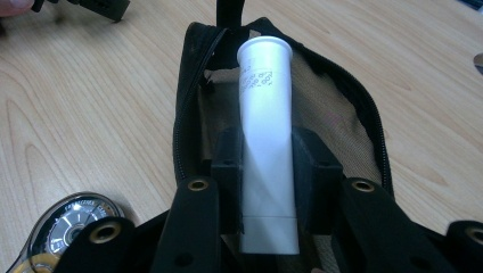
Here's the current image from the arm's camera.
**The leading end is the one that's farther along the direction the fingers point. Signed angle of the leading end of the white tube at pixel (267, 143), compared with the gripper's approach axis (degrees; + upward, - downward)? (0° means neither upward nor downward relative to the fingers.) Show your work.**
Ends: upper (264, 36); lower (271, 253)
Axis, lower to upper (right, down, forward): x=0.00, y=-0.96, z=0.29
Fingers: x=-0.01, y=-0.31, z=0.95
Result: 55

